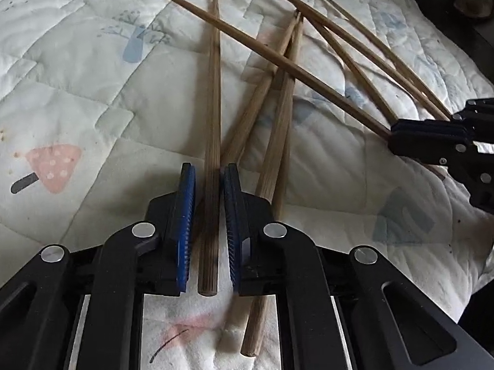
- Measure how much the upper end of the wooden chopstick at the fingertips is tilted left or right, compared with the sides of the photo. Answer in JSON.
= {"direction": "right", "degrees": 2}
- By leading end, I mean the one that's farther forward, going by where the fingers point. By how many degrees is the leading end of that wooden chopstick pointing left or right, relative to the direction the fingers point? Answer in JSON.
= {"direction": "right", "degrees": 2}
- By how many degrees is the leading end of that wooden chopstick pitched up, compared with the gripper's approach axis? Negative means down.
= 30
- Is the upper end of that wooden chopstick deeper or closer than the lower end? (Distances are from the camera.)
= Deeper.
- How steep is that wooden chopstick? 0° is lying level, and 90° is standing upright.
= 1°.
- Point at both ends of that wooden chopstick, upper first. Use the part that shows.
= (215, 27) and (208, 296)
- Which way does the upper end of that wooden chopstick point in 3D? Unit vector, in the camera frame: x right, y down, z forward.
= x=-0.05, y=-0.88, z=0.47
